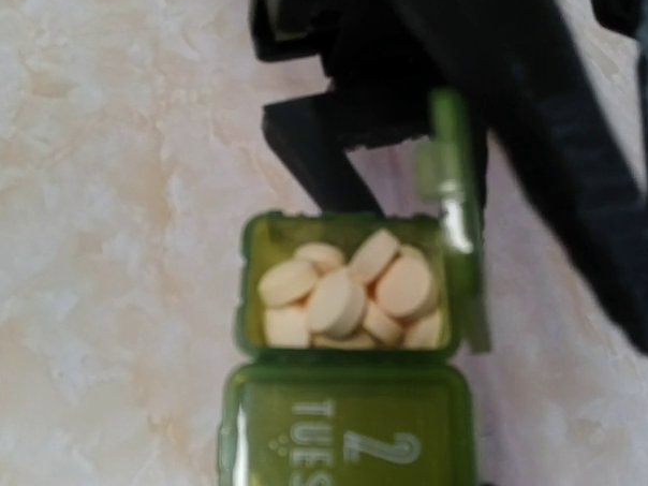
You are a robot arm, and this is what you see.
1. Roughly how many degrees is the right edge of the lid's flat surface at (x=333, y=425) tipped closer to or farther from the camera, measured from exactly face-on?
farther from the camera by 2°
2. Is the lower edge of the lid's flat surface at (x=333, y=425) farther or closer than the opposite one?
closer
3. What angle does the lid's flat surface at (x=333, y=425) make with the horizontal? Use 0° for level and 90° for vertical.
17°
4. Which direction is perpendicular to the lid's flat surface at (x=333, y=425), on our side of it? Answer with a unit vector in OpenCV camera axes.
[0.02, -0.47, -0.88]
